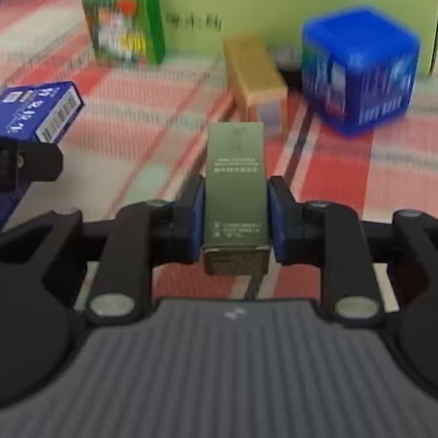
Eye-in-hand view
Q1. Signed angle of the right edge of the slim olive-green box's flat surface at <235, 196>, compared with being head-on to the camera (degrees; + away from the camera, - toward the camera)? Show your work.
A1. Normal (right, down, forward): x=-0.10, y=-0.51, z=-0.85
Result: -5

